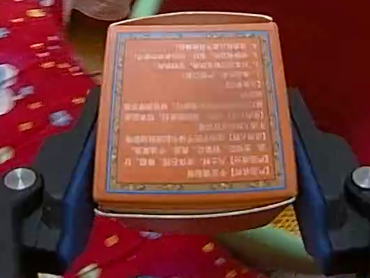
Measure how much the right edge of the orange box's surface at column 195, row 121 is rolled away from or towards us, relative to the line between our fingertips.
towards us by 1 degree
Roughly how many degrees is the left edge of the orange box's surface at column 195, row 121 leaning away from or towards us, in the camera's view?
0 degrees
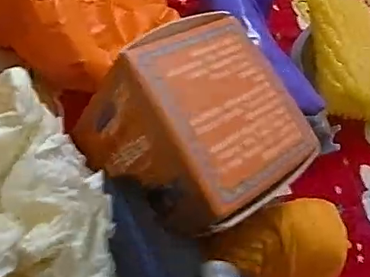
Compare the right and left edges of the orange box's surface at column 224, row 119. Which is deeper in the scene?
the right edge
